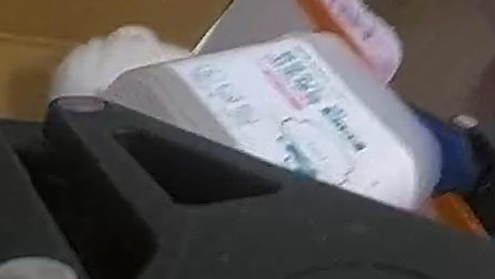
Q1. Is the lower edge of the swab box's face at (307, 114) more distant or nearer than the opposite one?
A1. Nearer.

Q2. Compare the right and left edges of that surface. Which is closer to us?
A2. Left.

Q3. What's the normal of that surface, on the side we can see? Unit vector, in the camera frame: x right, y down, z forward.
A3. [0.51, -0.66, -0.55]

